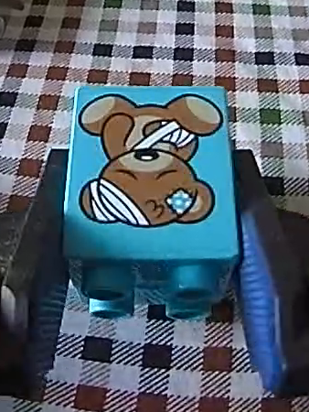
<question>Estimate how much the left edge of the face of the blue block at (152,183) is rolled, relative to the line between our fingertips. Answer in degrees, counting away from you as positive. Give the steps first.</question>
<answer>Normal (right, down, forward): [-0.02, -0.42, -0.91]
Line between the fingertips: [1.00, 0.00, 0.02]
Result: 2</answer>
